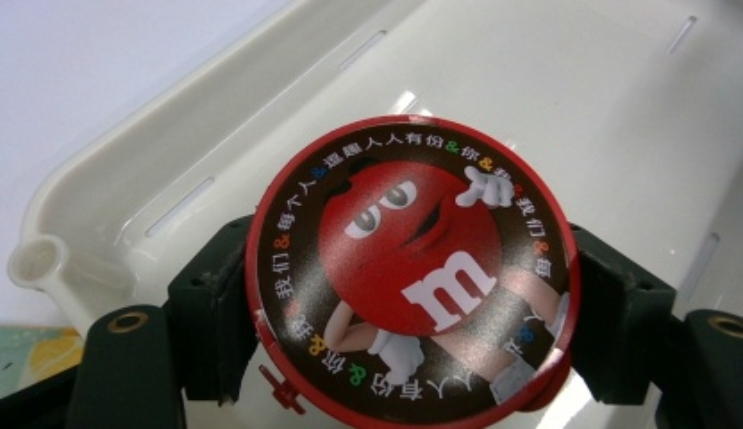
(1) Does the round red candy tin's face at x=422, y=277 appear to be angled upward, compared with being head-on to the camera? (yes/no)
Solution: Yes.
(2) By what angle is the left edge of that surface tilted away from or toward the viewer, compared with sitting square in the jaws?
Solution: 2 deg toward.
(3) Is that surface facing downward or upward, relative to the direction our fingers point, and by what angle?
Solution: 41 deg up.
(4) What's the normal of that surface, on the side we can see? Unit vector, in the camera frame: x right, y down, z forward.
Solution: x=0.04, y=-0.40, z=-0.92
